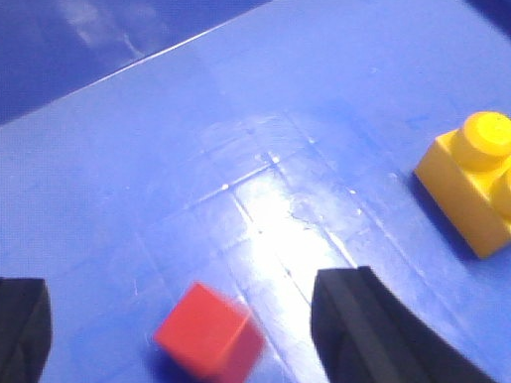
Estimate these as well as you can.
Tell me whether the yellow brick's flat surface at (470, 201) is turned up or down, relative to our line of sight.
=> Down
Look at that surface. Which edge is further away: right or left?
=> Left
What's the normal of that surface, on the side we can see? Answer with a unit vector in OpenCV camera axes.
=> x=-0.85, y=0.38, z=-0.37
